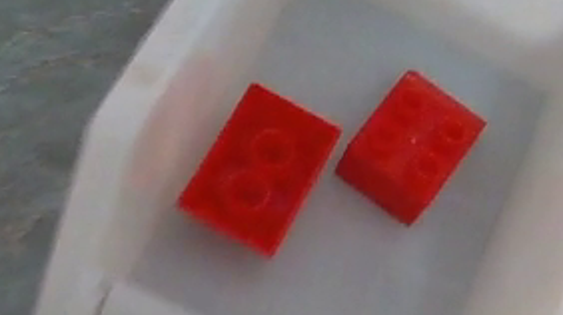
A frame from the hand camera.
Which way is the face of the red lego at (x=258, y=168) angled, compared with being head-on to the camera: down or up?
up
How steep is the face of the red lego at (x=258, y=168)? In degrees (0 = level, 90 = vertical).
6 degrees
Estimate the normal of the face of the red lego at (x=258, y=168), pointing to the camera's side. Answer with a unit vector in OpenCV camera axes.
[0.19, -0.36, -0.91]
